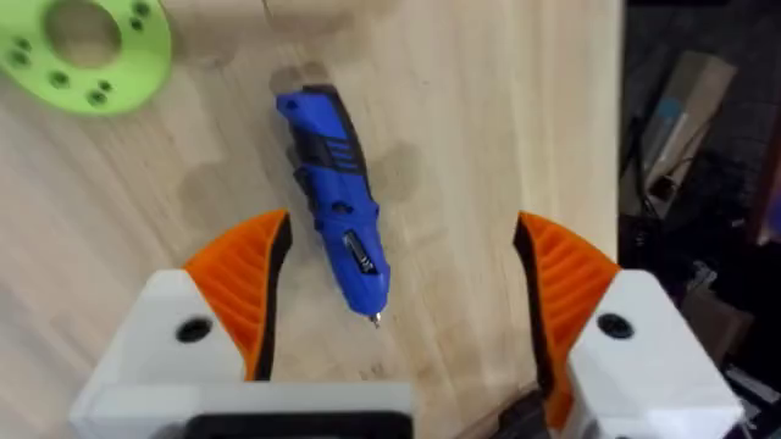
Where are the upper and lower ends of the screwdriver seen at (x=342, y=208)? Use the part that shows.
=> (x=308, y=85) and (x=376, y=327)
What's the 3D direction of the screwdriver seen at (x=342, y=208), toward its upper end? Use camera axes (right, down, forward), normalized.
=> x=-0.19, y=-0.85, z=-0.49
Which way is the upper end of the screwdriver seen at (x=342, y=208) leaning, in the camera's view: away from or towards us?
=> towards
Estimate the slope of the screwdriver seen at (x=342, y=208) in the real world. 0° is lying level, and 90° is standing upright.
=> 1 deg
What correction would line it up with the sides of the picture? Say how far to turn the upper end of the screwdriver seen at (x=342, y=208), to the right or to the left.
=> turn it right by 16 deg
